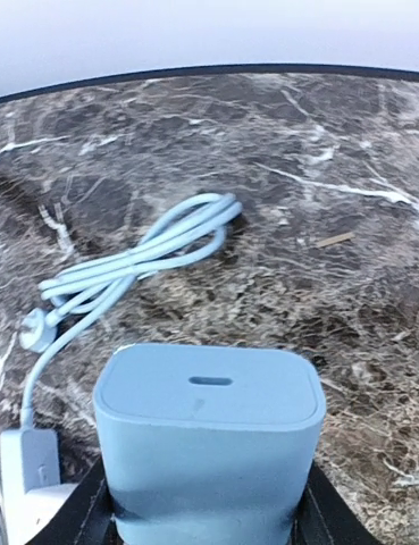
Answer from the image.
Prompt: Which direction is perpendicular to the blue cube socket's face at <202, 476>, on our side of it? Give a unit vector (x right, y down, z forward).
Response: x=-0.03, y=0.31, z=-0.95

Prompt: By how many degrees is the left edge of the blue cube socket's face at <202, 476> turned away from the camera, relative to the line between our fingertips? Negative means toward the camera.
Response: 2

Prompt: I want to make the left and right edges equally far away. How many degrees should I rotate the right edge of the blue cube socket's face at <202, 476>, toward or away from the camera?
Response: Turn it 4° away from the camera.

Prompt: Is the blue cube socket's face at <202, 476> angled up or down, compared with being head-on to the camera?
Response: Down.

